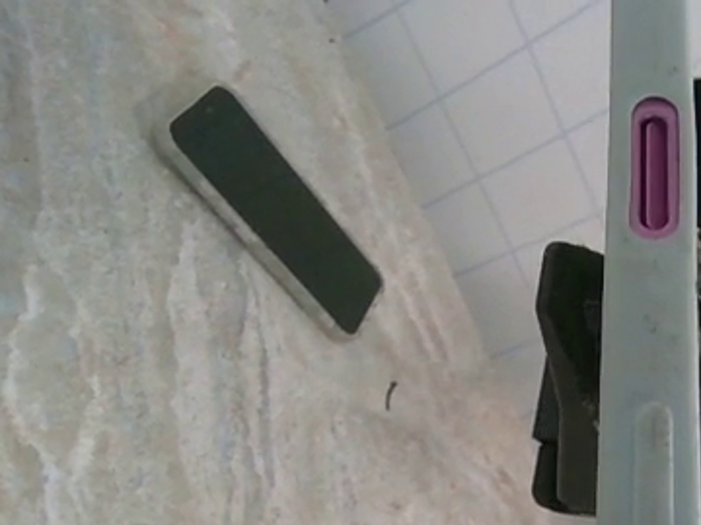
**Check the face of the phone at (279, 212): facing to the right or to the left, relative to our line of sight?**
to the right

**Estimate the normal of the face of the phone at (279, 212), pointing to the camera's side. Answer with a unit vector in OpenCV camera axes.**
(0.72, -0.39, -0.58)

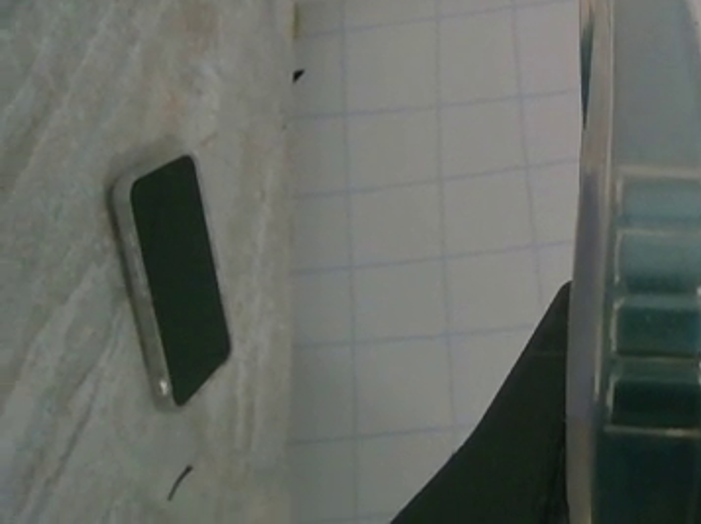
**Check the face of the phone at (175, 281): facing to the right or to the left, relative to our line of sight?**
to the right

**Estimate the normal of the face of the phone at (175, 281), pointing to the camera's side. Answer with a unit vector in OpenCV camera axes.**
(0.93, -0.05, -0.37)

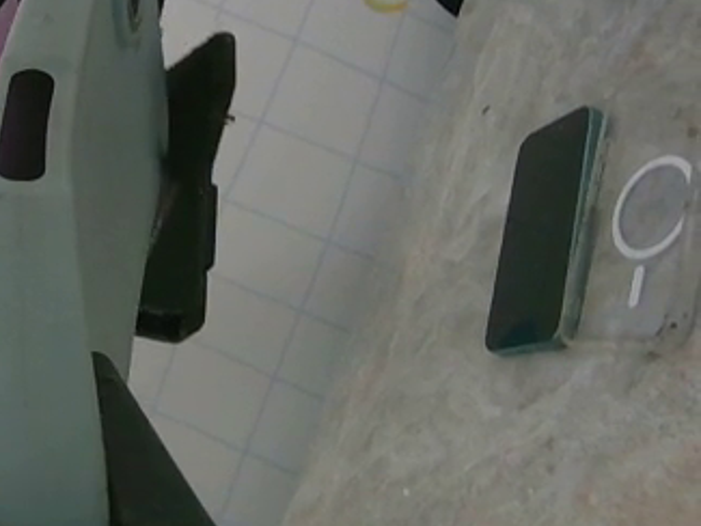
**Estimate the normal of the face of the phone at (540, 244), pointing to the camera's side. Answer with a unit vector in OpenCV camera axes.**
(-0.87, -0.36, -0.33)

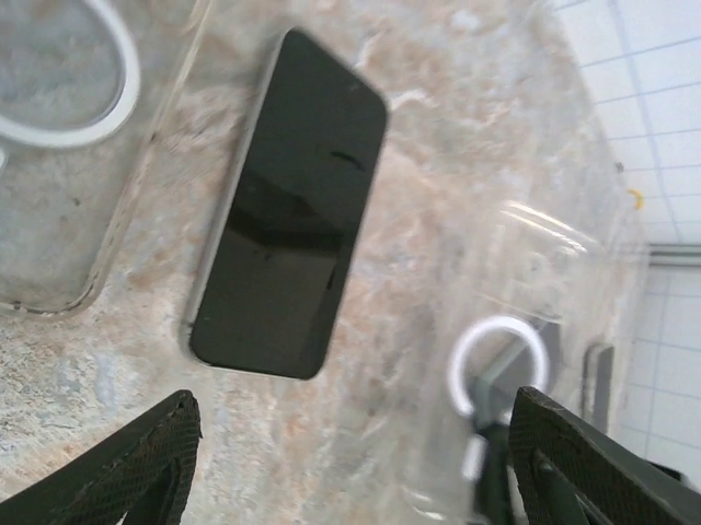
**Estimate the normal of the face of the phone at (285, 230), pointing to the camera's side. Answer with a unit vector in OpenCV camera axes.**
(0.68, 0.07, -0.73)

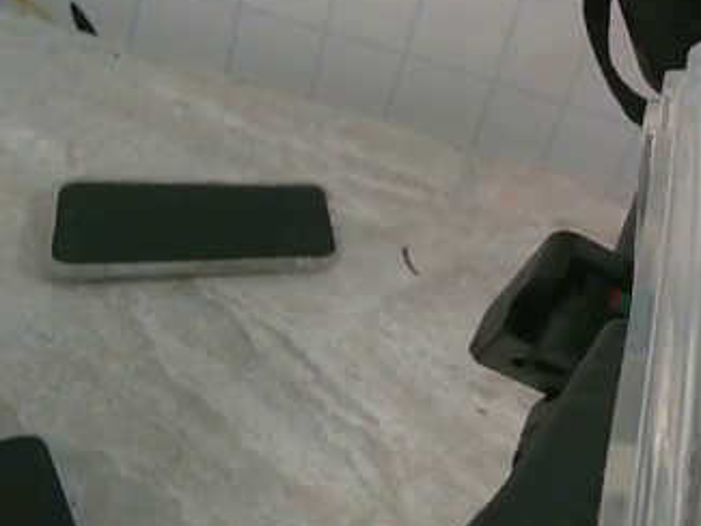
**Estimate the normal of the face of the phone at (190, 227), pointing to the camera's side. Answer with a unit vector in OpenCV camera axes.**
(0.17, -0.70, -0.69)

